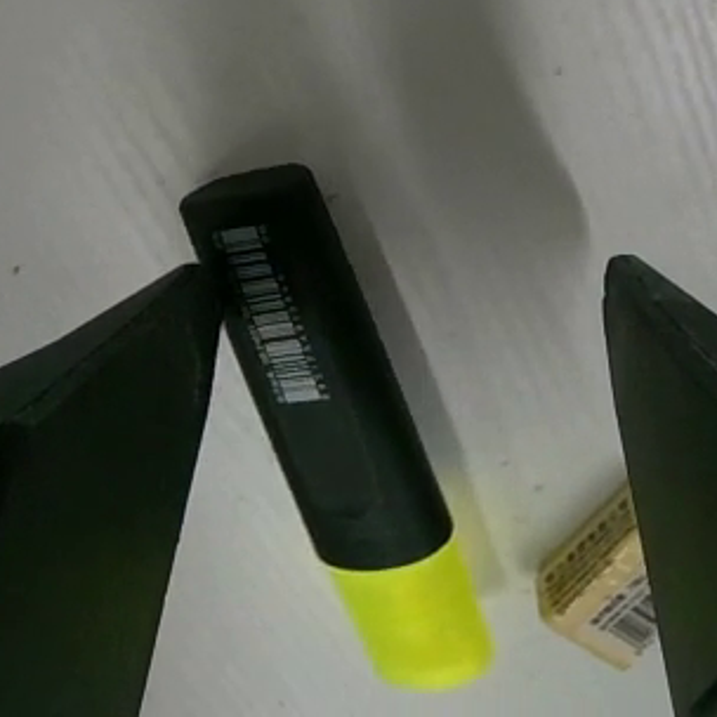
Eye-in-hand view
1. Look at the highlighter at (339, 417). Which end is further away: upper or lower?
Lower
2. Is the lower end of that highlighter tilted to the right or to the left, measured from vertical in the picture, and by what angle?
22° right
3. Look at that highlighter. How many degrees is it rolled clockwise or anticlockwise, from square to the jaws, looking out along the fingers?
21° anticlockwise
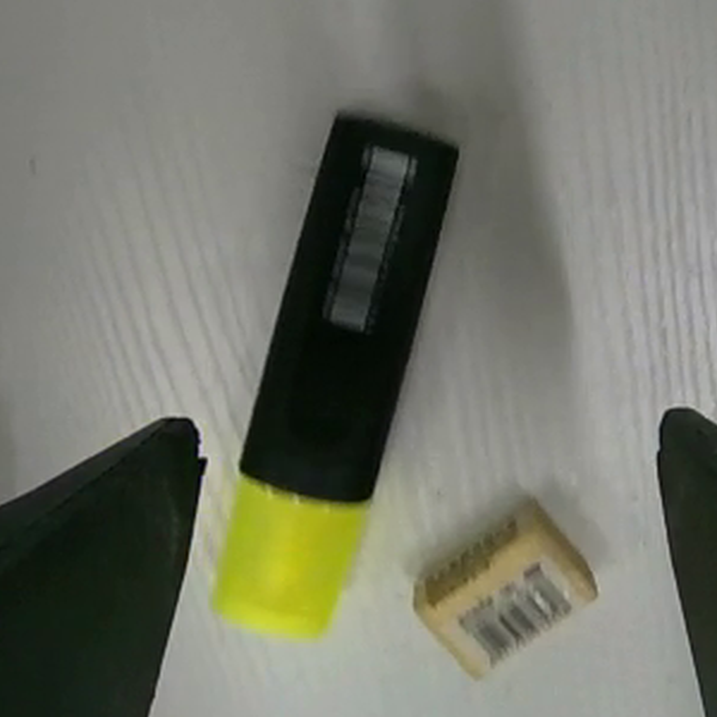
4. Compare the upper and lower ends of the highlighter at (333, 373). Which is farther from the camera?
Lower
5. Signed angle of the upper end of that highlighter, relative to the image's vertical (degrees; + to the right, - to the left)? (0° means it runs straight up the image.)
14
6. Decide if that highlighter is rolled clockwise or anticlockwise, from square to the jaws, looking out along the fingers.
Clockwise
